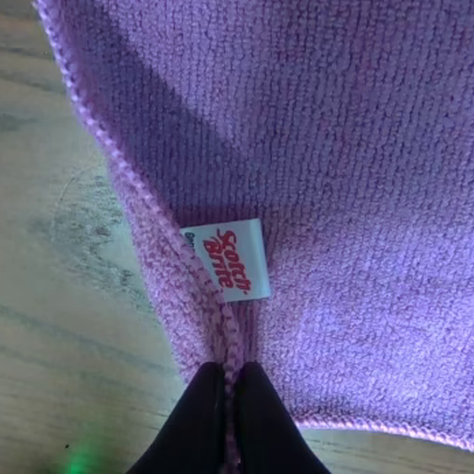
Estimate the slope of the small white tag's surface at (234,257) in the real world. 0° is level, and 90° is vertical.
3 deg.
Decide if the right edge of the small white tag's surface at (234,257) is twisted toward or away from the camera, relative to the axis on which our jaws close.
Toward.
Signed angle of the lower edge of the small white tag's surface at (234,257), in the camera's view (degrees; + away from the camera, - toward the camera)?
29
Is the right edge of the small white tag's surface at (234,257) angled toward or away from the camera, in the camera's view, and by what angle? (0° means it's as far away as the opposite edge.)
10 deg toward.
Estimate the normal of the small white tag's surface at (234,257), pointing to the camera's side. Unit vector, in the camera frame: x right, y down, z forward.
x=-0.14, y=0.43, z=-0.89
